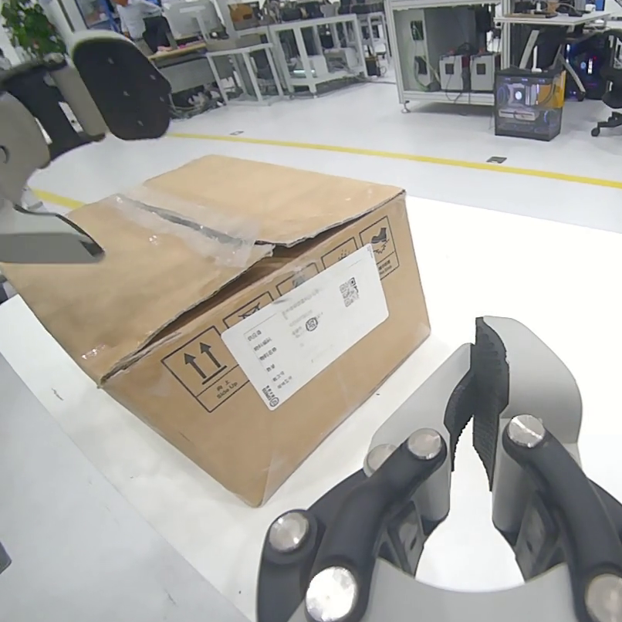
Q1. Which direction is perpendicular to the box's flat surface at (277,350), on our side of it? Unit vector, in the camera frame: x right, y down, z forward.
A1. [0.59, 0.28, -0.76]

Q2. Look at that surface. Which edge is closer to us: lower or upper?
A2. Upper.

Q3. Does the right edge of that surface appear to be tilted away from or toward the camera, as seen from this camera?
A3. Away.

